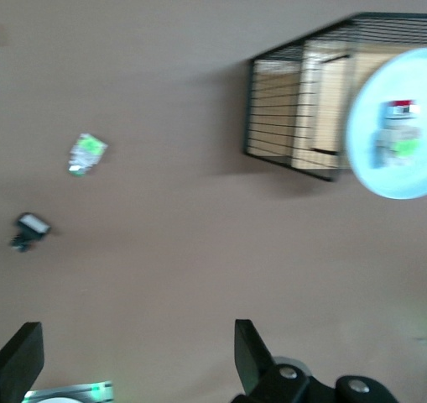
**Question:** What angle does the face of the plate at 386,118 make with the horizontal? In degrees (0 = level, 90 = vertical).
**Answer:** 3°

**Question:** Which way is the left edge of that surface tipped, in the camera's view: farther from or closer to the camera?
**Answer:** closer to the camera

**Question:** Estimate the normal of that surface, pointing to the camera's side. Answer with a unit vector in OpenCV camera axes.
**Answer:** (0.25, 0.29, -0.93)

